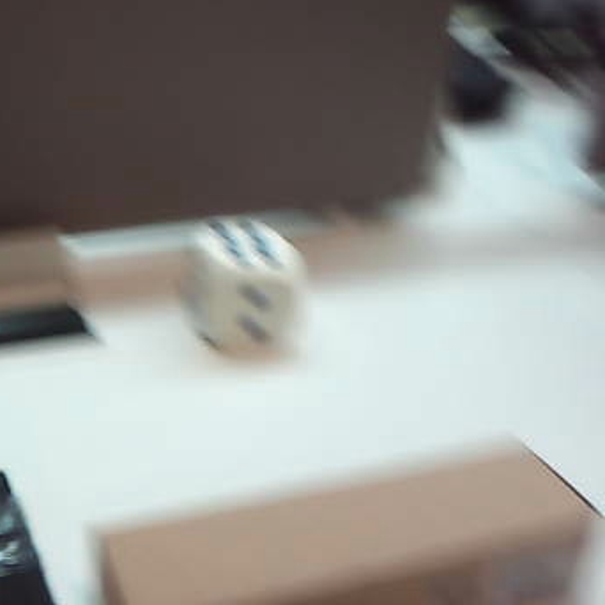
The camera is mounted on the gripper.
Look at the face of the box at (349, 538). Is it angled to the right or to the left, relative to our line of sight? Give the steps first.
Normal (right, down, forward): (0.14, -0.81, -0.56)
Result: to the right
